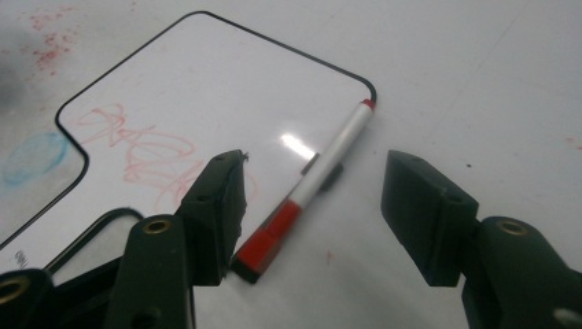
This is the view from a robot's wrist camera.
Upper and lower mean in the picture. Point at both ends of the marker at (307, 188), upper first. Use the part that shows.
(372, 101) and (240, 276)
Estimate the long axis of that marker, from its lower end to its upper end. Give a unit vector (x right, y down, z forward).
(0.59, -0.73, 0.36)
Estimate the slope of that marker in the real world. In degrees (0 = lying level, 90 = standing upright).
1 deg.
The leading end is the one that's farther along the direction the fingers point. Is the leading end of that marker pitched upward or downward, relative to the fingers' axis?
Up.
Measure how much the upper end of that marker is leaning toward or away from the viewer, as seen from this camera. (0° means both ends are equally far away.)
Away by 22 deg.
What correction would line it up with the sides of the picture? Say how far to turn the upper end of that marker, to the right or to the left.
Turn it left by 37 deg.
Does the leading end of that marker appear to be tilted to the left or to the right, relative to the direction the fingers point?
Right.
